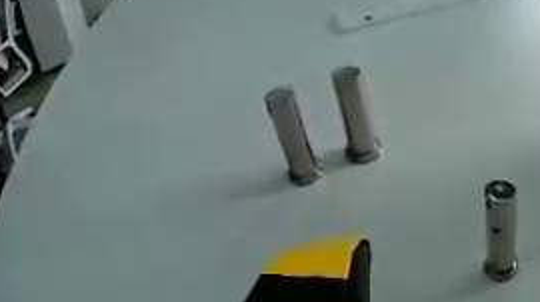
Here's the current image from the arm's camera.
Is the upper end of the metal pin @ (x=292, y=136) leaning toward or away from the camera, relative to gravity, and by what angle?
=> Away by 2°
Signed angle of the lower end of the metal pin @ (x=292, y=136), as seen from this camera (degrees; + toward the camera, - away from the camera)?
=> -34
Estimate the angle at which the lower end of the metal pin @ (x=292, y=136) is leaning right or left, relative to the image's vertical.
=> Right by 19°
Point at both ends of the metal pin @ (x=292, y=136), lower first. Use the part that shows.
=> (x=309, y=184) and (x=277, y=87)
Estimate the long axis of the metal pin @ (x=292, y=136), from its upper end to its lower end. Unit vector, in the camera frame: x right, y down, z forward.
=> (0.30, 0.77, 0.56)
